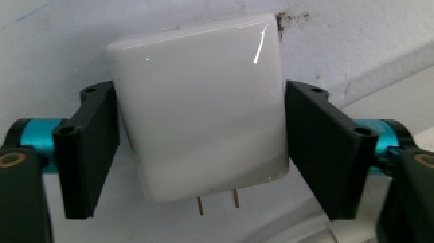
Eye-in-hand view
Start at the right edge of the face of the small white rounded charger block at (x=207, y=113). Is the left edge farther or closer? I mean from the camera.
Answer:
closer
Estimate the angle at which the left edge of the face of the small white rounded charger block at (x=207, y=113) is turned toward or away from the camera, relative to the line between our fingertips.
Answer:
3 degrees toward
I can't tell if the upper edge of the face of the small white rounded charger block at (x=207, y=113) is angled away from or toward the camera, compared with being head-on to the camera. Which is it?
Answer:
toward
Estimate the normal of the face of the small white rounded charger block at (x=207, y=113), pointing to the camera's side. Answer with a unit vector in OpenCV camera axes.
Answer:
[0.19, 0.33, -0.92]
